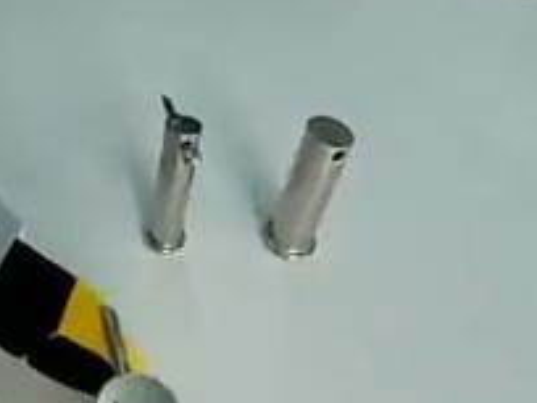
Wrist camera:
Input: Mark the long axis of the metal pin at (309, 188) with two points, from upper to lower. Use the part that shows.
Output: (336, 119) and (280, 256)
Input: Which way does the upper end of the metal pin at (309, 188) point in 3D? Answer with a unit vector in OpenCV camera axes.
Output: x=0.26, y=-0.71, z=-0.65
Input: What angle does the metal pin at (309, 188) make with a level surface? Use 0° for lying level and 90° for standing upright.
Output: 88°.
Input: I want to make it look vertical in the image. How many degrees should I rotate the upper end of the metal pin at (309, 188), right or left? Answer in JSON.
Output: {"turn": "left", "degrees": 22}
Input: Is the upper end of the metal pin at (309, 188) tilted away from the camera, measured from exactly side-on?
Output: Nope.
